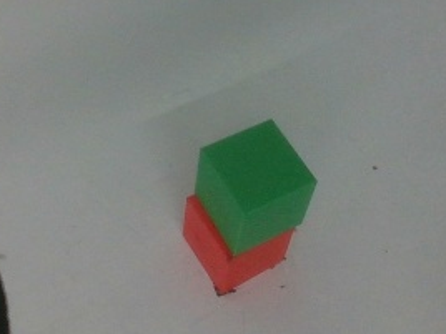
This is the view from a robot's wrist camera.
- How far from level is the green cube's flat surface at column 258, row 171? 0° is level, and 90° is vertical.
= 2 deg
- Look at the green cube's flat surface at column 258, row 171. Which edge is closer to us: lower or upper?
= the lower edge
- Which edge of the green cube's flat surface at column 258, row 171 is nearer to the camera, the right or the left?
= the left edge
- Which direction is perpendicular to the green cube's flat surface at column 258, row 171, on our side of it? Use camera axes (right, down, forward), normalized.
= (0.10, -0.52, -0.85)
